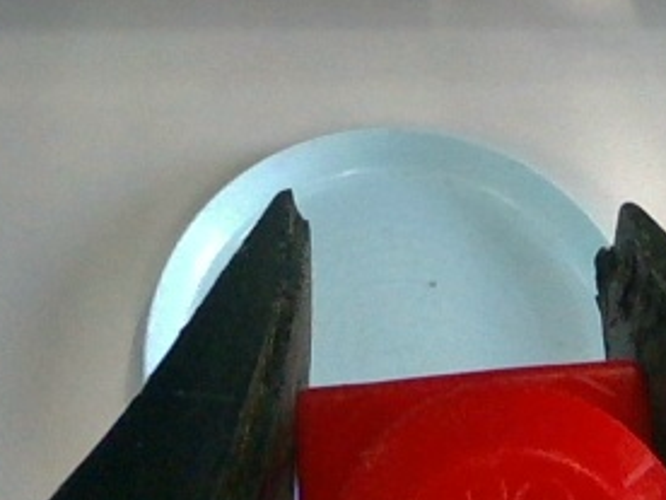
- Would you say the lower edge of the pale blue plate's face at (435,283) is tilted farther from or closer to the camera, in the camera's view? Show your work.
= Normal (right, down, forward): (0.01, -0.52, -0.85)
Result: Closer to the camera.
